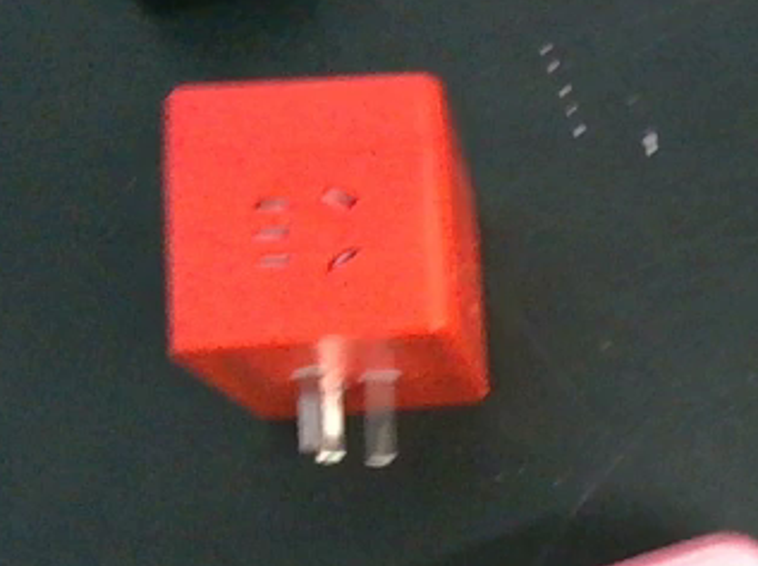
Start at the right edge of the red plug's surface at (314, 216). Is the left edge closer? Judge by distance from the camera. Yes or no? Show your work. Normal (right, down, forward): (-0.20, -0.37, -0.91)
Result: No.
